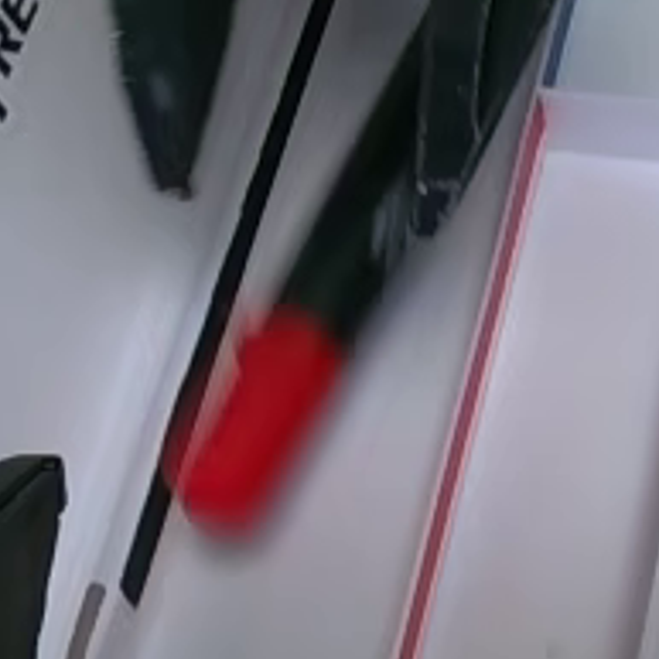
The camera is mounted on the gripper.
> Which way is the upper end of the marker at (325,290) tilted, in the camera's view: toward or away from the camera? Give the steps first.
Ends: upper (441,38); lower (215,531)
Axis, lower to upper (right, down, forward): x=0.38, y=-0.84, z=0.39
Result: away
